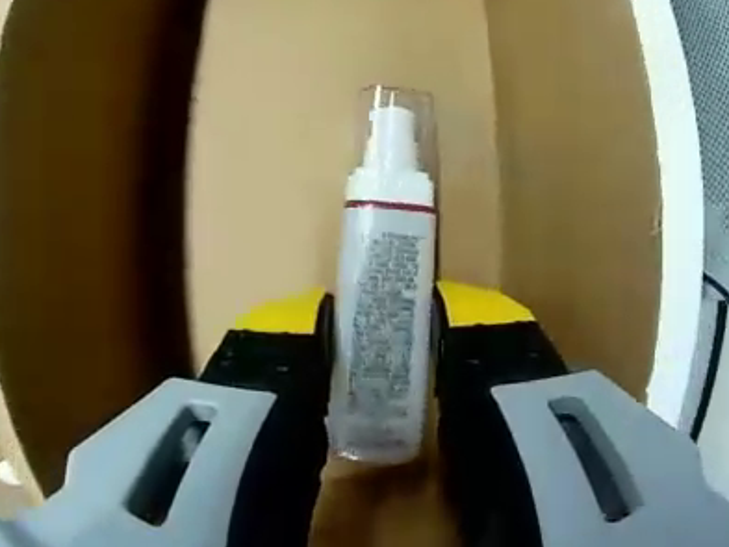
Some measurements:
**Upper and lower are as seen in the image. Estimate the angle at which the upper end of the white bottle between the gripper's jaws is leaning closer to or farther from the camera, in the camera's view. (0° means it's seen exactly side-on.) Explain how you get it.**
Ends: upper 393,88; lower 374,462
Axis, lower to upper (right, down, forward): x=0.07, y=-0.98, z=0.17
Result: farther by 12 degrees

